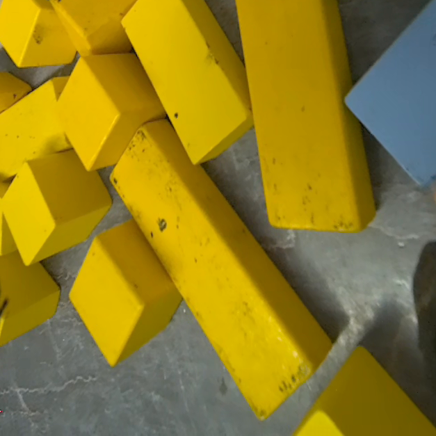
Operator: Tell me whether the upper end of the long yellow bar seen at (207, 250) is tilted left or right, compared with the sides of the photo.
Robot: left
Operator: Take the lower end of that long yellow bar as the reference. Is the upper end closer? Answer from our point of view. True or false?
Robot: false
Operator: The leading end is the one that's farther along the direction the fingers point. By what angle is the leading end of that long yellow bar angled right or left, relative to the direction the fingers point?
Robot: left by 42°
